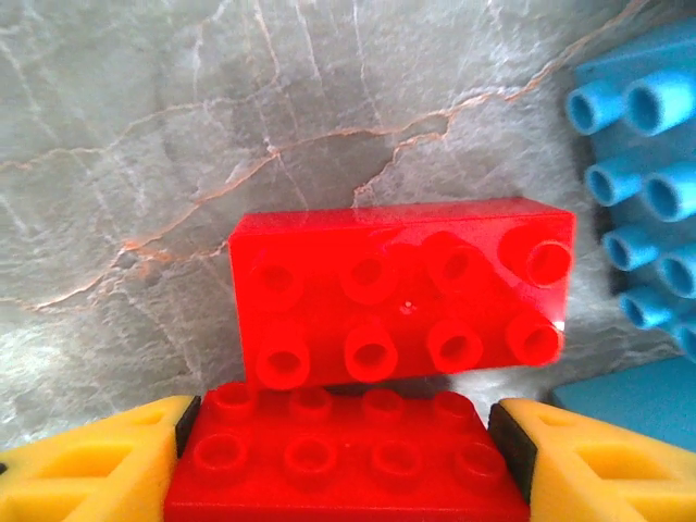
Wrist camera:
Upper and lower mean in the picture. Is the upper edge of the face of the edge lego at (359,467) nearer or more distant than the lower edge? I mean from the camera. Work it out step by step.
Normal (right, down, forward): x=0.07, y=-0.92, z=-0.40
Result: more distant

